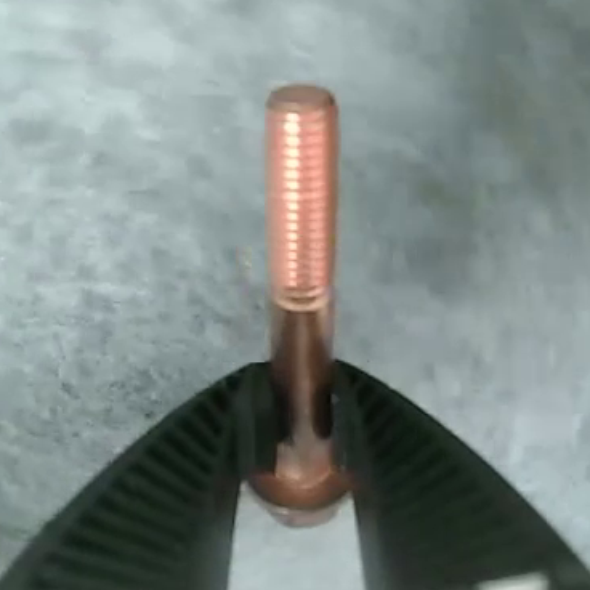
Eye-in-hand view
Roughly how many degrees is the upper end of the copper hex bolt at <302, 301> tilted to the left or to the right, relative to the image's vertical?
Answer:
0 deg.
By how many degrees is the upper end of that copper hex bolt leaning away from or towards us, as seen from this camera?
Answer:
30 deg towards.
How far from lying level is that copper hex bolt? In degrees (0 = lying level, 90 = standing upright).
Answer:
2 deg.
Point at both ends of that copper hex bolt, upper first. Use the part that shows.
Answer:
<301, 85> and <303, 525>
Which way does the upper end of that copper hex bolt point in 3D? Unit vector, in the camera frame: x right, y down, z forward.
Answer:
(-0.01, -0.89, -0.45)
